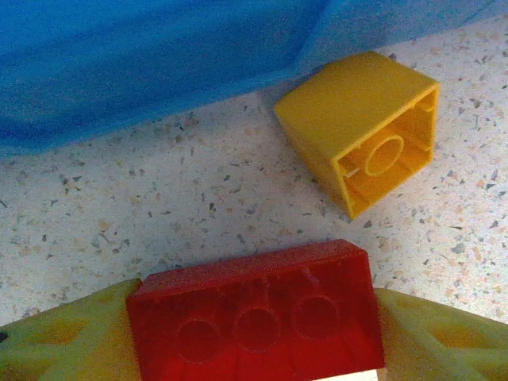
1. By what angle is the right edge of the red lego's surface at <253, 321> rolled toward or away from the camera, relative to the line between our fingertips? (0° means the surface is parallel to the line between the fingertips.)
2° away from the camera.
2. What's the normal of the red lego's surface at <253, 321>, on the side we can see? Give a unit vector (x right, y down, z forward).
(0.02, -0.04, -1.00)
